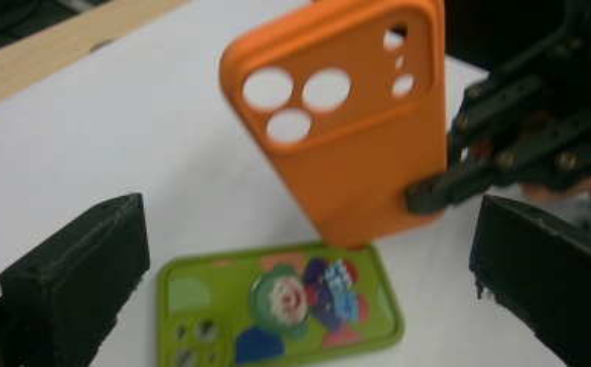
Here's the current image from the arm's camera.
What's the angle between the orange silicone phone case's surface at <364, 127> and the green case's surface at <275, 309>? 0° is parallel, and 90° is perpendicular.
87°.

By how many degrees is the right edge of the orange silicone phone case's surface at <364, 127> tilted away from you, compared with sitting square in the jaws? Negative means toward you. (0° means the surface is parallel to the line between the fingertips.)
7

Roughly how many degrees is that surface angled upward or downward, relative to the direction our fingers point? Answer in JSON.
{"direction": "down", "degrees": 34}

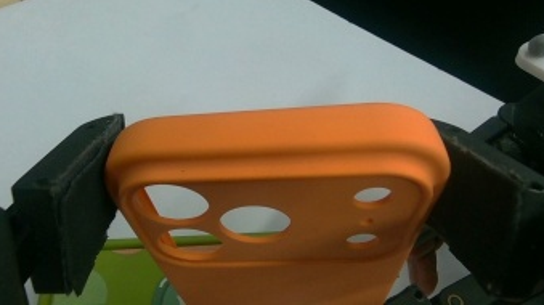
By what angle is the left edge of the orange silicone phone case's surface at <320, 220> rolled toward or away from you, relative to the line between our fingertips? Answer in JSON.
{"direction": "away", "degrees": 3}

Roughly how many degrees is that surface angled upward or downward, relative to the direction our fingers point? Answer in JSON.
{"direction": "down", "degrees": 23}

